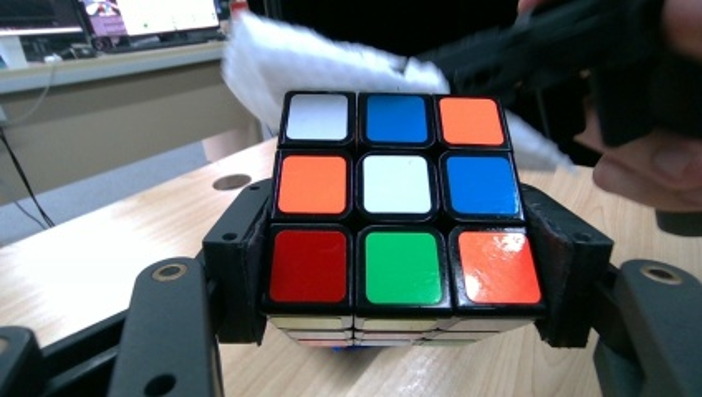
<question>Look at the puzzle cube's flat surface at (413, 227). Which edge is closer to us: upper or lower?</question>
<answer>The lower edge</answer>
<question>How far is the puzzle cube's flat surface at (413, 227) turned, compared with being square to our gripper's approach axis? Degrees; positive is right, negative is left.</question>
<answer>-1</answer>
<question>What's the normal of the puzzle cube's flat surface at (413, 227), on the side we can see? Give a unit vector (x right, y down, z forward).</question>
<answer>(-0.01, -0.43, -0.90)</answer>
